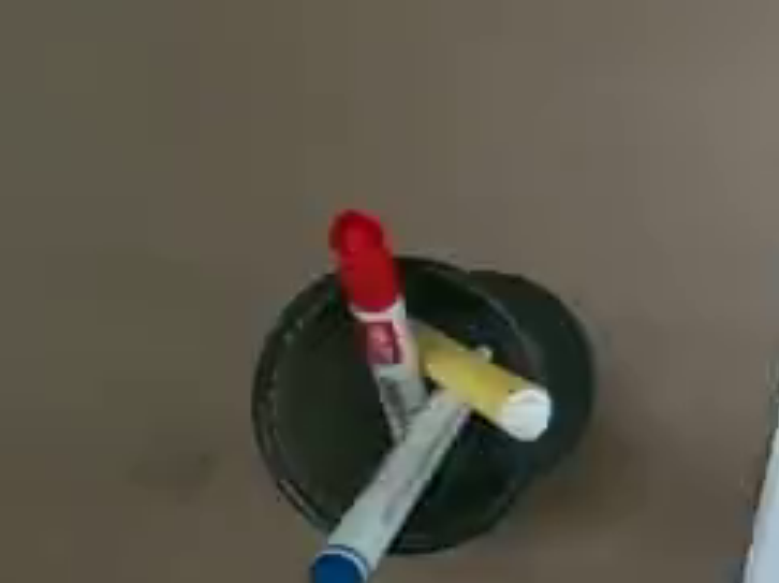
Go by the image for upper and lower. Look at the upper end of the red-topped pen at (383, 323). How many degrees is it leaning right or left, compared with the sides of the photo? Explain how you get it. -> Ends: upper (351, 210); lower (414, 435)
Result: left by 16°
